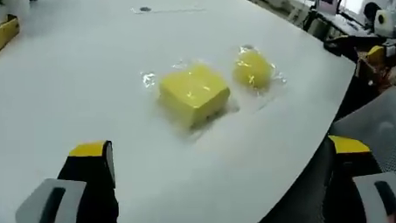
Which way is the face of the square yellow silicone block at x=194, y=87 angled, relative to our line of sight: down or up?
up
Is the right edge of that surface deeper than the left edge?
yes
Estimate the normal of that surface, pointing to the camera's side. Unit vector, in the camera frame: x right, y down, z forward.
(0.17, -0.65, -0.74)
